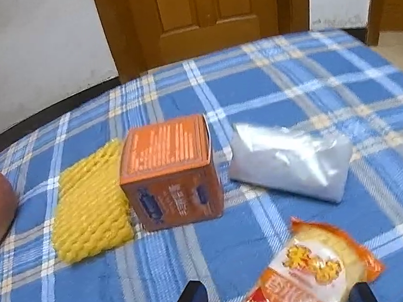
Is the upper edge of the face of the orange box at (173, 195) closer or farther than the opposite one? Closer.
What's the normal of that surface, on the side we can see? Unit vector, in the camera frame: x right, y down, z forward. [0.08, 0.63, -0.77]
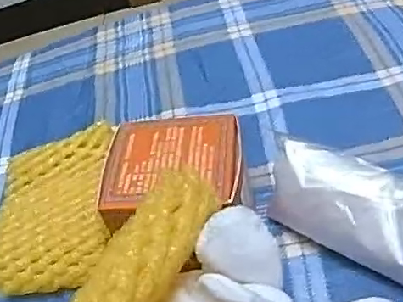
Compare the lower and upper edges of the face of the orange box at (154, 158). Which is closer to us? Lower.
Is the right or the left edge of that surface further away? Left.
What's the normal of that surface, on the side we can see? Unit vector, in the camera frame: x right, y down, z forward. [-0.19, -0.67, -0.72]
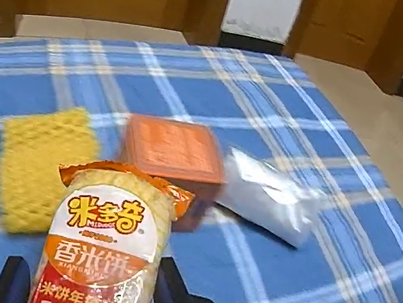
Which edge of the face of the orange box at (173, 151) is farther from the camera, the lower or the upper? Upper.
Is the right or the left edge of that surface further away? Right.
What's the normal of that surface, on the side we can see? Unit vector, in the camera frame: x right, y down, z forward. [0.35, -0.69, -0.64]
